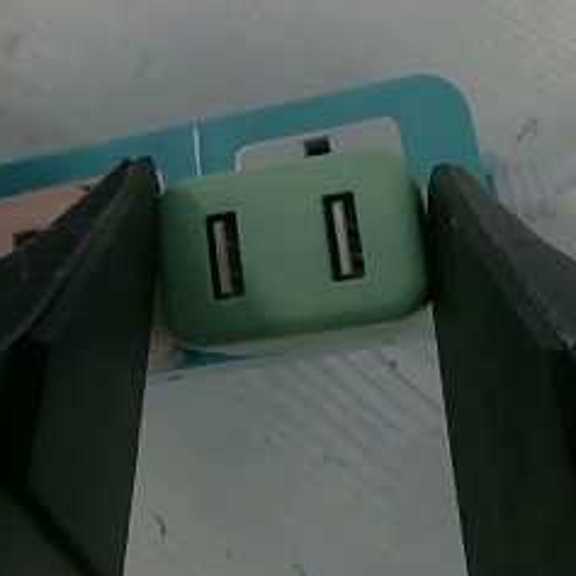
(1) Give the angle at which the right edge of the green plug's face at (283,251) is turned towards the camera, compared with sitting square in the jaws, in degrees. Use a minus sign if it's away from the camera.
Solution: 8
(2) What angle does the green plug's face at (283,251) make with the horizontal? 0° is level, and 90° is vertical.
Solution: 11 deg.
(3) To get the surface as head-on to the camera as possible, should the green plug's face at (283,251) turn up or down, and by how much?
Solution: Turn it 4 deg down.
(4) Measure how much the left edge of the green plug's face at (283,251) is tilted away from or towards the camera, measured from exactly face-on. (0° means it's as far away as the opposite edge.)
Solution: 9 deg away.
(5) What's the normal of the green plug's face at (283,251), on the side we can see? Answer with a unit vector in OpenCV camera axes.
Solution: [-0.16, -0.03, -0.99]
